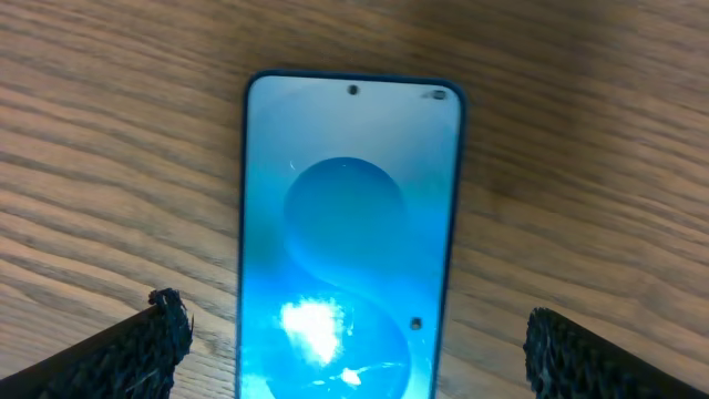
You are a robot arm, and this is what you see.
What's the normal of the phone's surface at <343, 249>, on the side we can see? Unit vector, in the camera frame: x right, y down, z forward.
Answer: (-0.06, 0.12, -0.99)
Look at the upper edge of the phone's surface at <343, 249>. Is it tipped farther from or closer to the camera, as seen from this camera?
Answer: Closer
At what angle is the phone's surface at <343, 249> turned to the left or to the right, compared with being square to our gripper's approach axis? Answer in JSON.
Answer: {"direction": "left", "degrees": 3}
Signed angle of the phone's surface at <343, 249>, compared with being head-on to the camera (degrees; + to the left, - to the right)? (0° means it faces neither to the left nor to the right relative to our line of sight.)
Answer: 5
